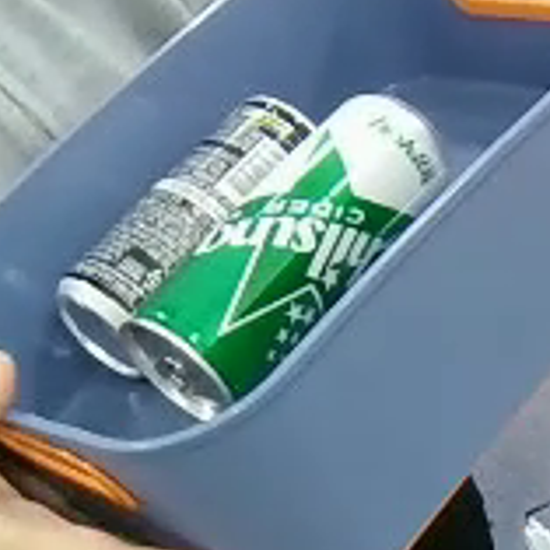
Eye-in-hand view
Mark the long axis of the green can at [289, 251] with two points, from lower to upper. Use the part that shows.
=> [157, 387] and [424, 119]
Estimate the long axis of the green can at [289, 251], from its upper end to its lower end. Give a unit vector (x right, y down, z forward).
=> [-0.64, 0.67, -0.38]
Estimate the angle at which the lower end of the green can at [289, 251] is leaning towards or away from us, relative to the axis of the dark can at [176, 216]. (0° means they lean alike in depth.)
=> 0°
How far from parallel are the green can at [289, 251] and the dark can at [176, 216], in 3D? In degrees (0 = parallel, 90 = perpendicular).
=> 2°
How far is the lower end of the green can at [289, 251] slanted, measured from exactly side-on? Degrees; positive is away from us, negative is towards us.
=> -24
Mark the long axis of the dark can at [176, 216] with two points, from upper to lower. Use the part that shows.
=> [290, 103] and [65, 334]
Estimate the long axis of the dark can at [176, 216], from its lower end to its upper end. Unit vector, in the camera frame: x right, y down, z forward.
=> [0.62, -0.69, 0.37]
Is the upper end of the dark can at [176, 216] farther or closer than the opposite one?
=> farther
